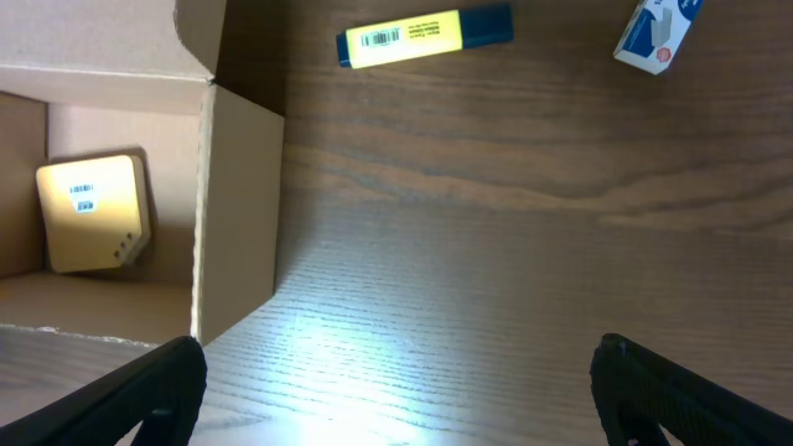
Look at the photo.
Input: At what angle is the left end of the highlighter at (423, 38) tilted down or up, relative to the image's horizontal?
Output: 8 deg down
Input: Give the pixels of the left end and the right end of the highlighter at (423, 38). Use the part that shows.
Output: (337, 51) and (513, 25)
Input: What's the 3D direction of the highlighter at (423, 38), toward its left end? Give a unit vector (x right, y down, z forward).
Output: [-0.99, 0.09, 0.12]
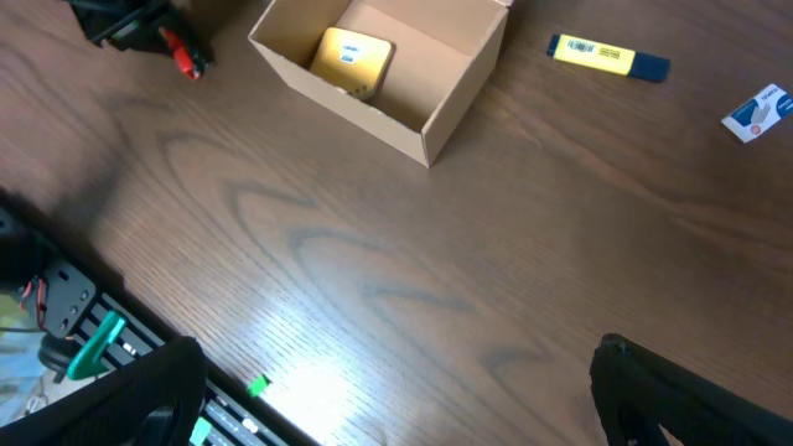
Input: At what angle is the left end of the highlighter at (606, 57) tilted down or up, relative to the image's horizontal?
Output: 15 deg up
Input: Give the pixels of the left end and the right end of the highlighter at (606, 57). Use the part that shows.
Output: (550, 42) and (667, 73)
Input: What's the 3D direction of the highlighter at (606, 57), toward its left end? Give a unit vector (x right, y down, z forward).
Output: [-0.92, -0.35, 0.20]
